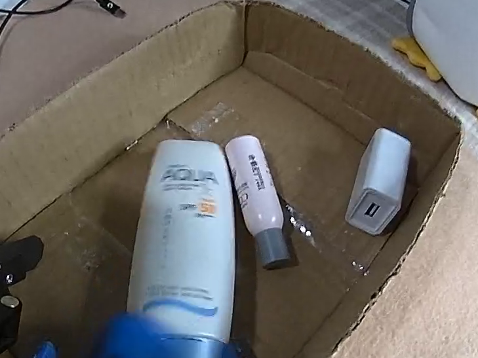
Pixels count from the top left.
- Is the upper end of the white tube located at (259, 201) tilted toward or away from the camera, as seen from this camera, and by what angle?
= away by 22°
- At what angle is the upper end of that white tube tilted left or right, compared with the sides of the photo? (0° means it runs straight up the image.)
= left by 16°
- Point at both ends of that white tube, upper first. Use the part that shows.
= (239, 136) and (276, 267)
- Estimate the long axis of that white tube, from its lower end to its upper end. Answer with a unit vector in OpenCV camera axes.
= [-0.24, -0.87, 0.42]
